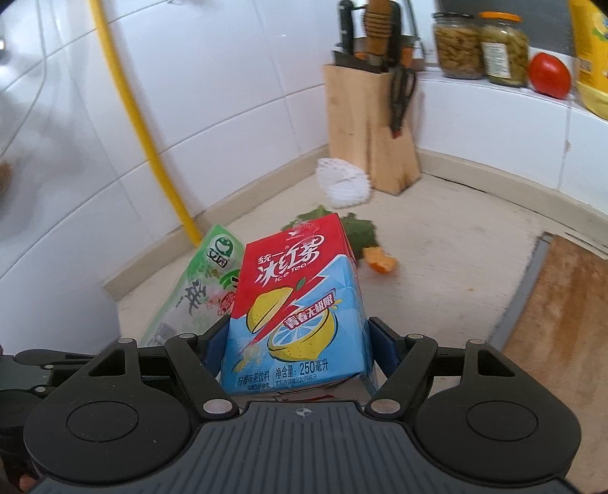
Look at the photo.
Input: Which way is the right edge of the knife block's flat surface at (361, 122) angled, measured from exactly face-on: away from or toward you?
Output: Toward me.
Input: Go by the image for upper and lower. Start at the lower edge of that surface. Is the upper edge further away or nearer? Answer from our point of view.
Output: Nearer.
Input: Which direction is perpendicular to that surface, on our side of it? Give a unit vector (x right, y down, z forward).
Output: [-0.75, 0.55, -0.38]
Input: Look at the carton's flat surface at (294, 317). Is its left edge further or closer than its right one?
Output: Further.
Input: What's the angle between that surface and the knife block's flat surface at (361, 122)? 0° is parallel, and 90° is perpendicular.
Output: 84 deg.
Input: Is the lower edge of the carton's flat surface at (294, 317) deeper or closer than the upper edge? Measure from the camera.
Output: Closer.
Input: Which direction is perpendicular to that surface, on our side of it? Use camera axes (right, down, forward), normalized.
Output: [-0.36, -0.73, -0.58]
